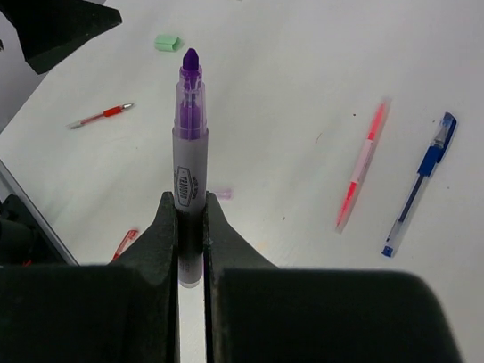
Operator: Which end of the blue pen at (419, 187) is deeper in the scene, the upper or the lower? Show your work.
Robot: Ends: upper (454, 114); lower (385, 255)
Axis, lower to upper (right, down, forward): x=0.48, y=-0.87, z=0.10
Result: upper
